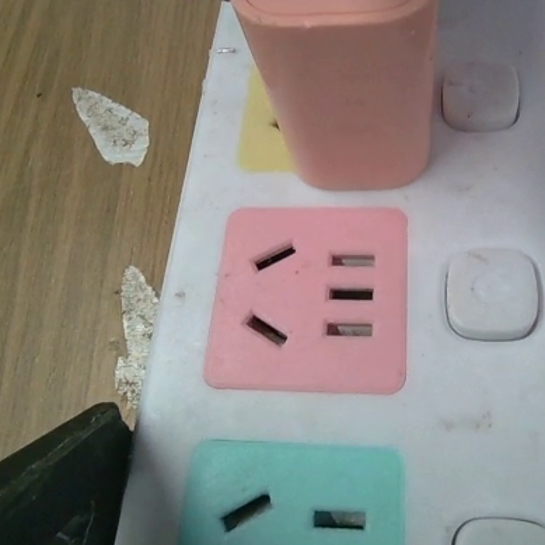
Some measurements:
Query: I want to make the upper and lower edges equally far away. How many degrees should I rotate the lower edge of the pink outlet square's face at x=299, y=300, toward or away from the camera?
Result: Turn it 19 deg away from the camera.
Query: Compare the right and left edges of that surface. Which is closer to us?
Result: Right.
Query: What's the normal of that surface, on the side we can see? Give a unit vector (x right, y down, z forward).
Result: (-0.23, -0.37, -0.90)
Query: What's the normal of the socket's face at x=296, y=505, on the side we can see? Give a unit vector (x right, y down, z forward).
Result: (-0.23, -0.37, -0.90)
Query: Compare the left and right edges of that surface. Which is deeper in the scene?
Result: Left.
